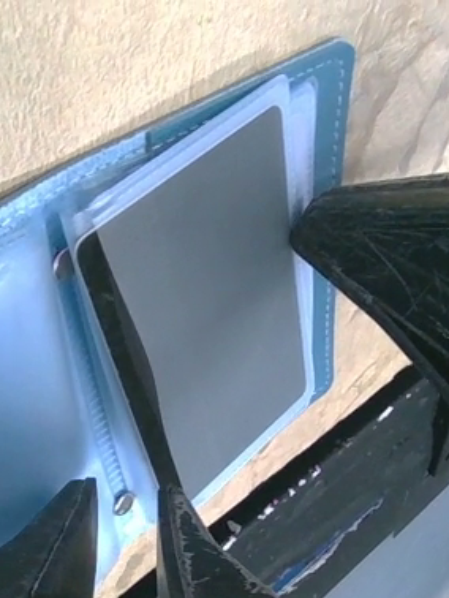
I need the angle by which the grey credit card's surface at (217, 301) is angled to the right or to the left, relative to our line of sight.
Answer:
to the right by 51 degrees
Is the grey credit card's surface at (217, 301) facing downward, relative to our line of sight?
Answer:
yes
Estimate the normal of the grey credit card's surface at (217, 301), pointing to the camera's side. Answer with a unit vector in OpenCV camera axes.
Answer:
(0.74, 0.33, -0.59)
